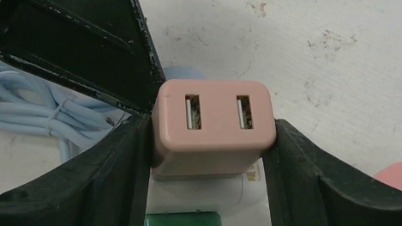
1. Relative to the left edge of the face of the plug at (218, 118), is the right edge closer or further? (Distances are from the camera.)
further
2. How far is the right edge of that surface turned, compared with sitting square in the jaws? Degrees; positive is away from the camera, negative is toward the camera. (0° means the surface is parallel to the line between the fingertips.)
11
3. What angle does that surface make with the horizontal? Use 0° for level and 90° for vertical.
18 deg
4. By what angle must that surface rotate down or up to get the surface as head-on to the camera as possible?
turn it 21 deg down
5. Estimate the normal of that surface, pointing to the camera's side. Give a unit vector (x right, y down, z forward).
[0.15, -0.36, -0.92]
